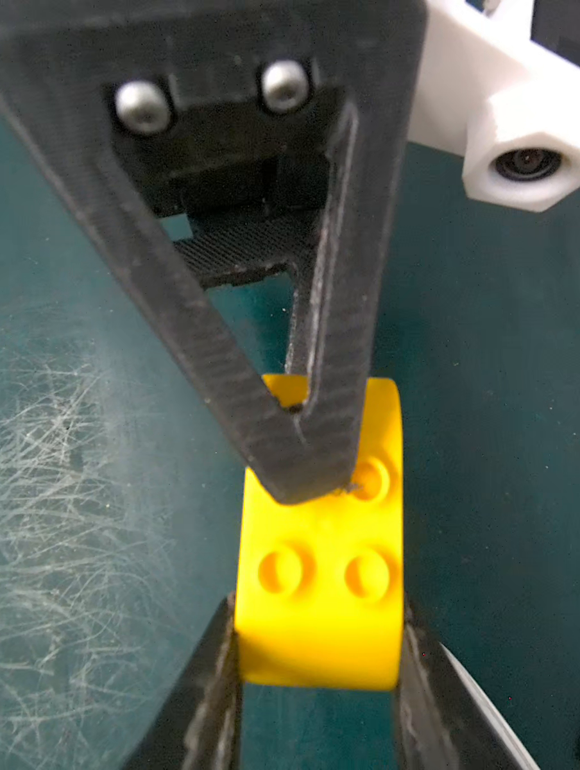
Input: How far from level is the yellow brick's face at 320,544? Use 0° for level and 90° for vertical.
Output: 4°
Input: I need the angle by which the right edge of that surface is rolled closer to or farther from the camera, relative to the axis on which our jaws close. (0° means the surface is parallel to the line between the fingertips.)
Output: Closer to the camera by 1°
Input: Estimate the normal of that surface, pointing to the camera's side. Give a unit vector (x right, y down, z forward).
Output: [-0.05, -0.27, -0.96]
